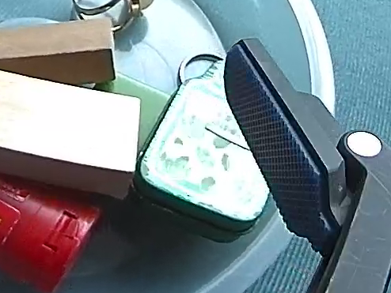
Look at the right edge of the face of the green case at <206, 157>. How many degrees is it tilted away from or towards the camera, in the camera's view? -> away from the camera by 18°
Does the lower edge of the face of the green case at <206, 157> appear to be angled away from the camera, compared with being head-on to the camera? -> no
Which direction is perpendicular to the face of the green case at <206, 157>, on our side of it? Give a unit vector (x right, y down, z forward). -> x=0.25, y=-0.53, z=-0.81
